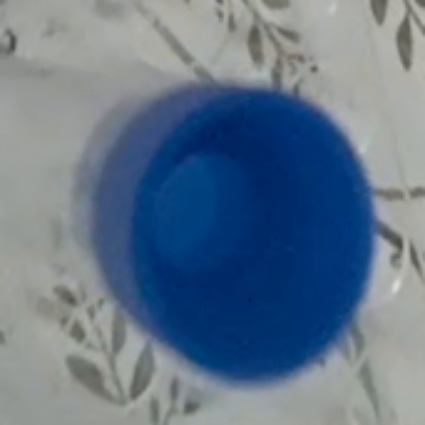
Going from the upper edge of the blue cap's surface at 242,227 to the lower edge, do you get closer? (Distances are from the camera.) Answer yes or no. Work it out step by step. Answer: Normal (right, down, forward): (0.18, 0.18, -0.97)
Result: no
